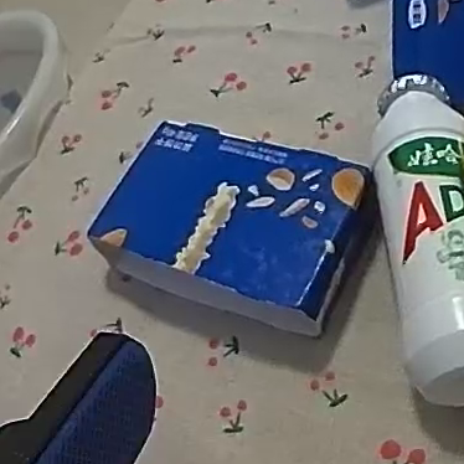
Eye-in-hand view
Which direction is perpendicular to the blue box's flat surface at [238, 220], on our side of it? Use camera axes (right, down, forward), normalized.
(-0.30, -0.57, -0.76)
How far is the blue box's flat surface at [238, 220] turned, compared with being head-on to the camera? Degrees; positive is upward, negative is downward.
38
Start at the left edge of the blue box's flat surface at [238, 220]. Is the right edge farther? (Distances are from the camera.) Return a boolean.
False
